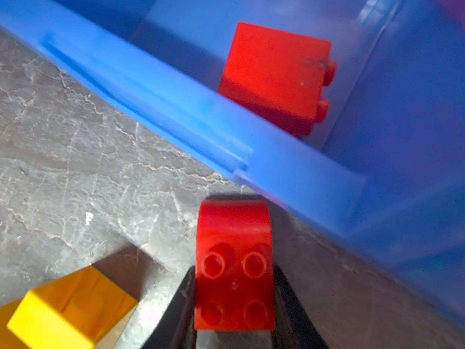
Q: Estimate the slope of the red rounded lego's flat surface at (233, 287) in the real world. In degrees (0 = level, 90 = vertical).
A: 1 degree
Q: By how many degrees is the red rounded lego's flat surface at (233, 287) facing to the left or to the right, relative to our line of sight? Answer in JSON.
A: {"direction": "left", "degrees": 2}
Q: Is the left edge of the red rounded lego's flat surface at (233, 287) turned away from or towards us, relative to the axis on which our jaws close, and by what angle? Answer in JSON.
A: {"direction": "away", "degrees": 3}
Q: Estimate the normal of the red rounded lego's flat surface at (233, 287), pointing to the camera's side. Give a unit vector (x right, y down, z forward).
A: [-0.03, -0.14, -0.99]
